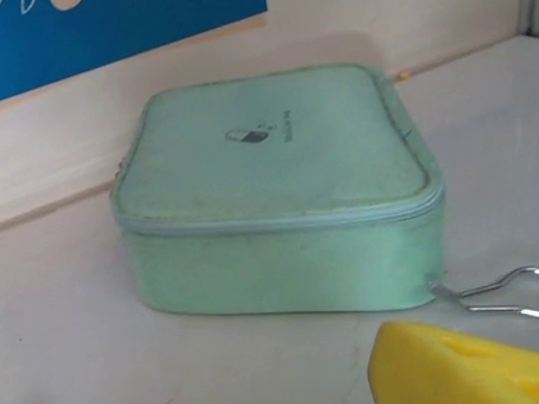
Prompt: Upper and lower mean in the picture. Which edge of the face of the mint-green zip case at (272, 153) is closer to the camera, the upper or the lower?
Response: Lower

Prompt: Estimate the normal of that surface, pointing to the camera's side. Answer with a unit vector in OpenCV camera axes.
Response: [-0.09, -0.82, -0.56]

